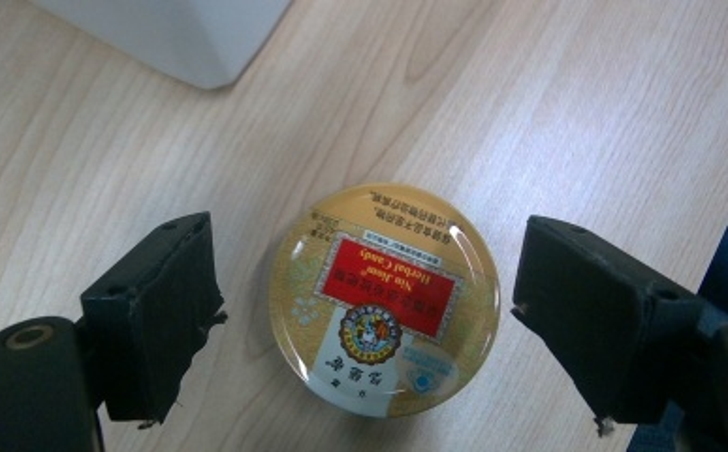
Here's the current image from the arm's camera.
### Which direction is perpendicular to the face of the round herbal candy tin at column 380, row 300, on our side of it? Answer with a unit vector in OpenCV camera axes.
x=0.06, y=-0.16, z=-0.99

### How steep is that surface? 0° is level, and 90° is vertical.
1°.

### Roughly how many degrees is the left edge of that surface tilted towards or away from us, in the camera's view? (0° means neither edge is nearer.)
Towards by 6°.

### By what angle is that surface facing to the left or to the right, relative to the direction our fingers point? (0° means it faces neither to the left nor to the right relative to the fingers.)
Left by 1°.

